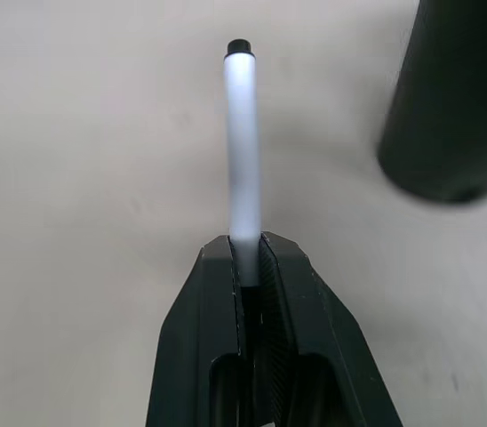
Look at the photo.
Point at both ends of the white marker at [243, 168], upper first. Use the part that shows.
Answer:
[239, 39] and [247, 286]
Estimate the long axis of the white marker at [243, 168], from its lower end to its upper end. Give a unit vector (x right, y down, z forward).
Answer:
(-0.03, -0.99, 0.12)
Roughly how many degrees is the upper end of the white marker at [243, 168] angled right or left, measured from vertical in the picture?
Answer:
left by 2 degrees
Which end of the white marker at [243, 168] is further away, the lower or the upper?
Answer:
upper
